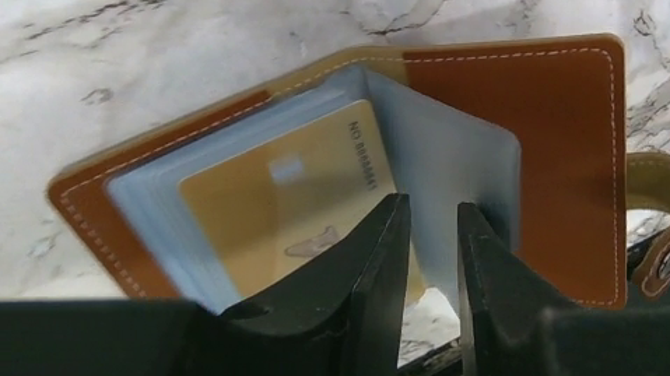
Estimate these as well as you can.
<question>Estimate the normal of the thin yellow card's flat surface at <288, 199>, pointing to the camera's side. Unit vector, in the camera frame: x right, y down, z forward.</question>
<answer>(0.34, 0.49, -0.81)</answer>
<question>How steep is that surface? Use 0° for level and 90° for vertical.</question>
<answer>0°</answer>
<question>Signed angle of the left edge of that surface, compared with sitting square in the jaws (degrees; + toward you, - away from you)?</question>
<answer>30</answer>
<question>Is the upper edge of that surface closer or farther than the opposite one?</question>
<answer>closer</answer>
